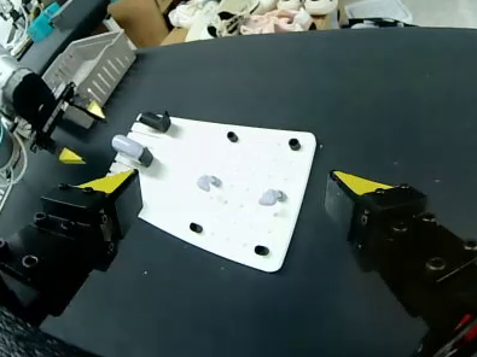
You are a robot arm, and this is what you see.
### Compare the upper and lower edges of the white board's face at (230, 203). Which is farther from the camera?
Upper

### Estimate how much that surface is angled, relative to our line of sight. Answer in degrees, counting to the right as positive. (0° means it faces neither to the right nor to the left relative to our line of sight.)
-25

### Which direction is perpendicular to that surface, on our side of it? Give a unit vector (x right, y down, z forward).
(-0.38, -0.34, -0.86)

